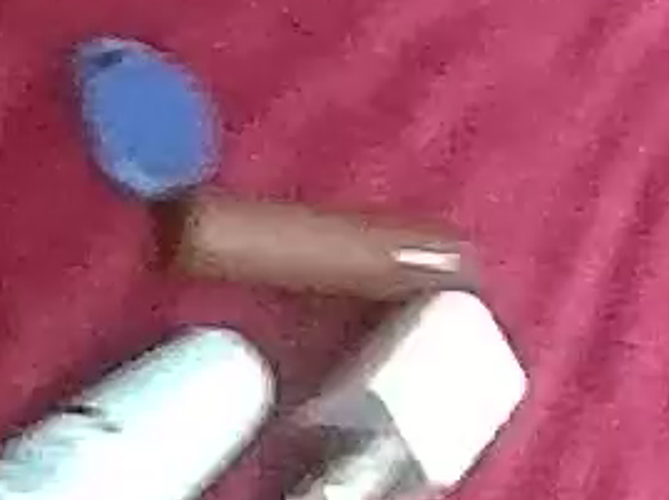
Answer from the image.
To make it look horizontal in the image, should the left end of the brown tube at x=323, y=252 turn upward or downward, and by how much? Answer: Turn it 7 degrees downward
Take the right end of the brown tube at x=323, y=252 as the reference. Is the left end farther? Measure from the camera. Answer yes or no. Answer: No
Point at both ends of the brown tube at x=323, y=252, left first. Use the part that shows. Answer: x=167, y=233 and x=477, y=270
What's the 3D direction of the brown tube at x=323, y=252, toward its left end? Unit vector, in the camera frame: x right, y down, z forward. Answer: (-0.82, -0.11, -0.56)
